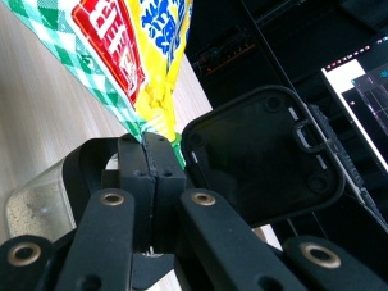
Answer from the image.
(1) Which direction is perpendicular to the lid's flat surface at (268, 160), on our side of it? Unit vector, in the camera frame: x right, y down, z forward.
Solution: (-0.25, -0.03, -0.97)
